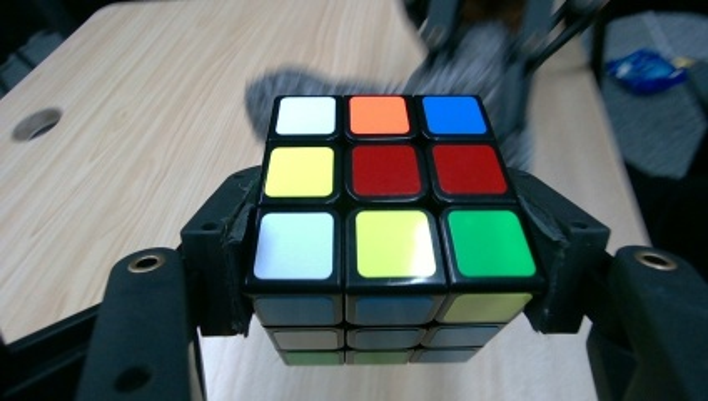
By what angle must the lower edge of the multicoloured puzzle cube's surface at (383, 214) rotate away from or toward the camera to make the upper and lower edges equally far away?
Turn it away from the camera by 31°.
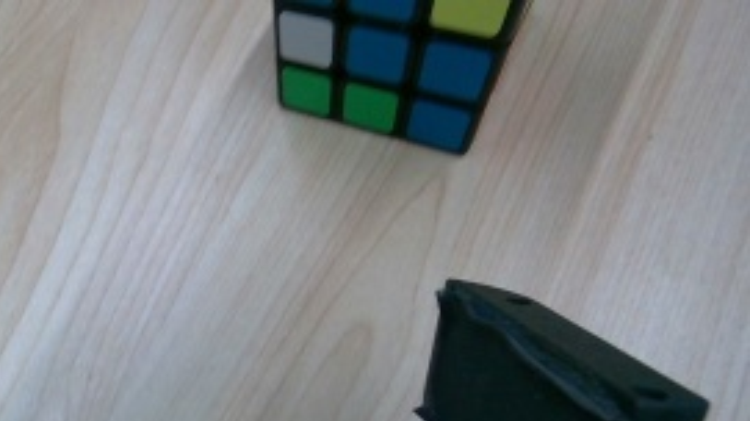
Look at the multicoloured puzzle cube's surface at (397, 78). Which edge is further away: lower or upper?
The lower edge.
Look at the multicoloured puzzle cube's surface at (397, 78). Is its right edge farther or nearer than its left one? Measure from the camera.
Nearer.
